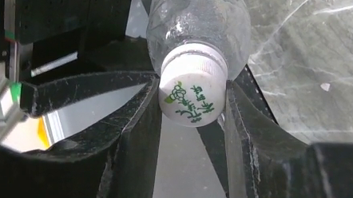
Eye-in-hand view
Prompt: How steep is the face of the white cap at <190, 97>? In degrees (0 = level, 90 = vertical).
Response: 42 degrees

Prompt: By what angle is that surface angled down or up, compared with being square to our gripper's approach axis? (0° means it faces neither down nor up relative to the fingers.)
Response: 32 degrees up

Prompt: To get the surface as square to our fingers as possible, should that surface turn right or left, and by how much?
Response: turn it 1 degree right

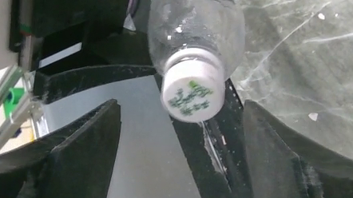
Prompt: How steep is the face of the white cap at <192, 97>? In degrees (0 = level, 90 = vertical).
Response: 50 degrees

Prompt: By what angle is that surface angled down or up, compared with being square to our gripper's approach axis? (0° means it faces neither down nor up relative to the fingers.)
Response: 18 degrees up

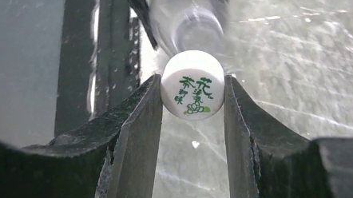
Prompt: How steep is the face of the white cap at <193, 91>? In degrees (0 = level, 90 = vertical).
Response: 47 degrees

